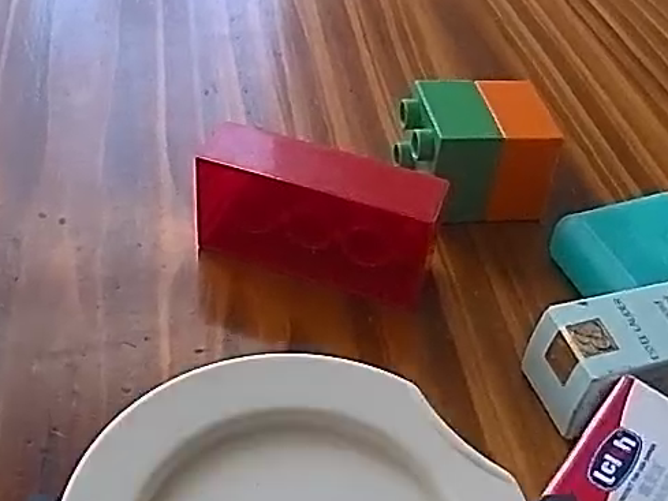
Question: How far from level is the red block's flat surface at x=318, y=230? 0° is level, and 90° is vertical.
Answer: 89 deg.

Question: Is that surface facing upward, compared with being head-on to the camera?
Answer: No.

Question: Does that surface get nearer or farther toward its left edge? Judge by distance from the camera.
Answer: Farther.

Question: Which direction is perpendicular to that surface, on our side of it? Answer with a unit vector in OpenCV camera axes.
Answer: (-0.32, 0.64, -0.70)

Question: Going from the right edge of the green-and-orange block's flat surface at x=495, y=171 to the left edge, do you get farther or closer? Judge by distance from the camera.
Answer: Closer.

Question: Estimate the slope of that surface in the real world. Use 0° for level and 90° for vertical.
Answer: 88 deg.

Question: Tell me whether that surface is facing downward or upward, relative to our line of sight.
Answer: Down.

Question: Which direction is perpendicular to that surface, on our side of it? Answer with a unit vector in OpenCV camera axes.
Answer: (0.15, 0.65, -0.75)

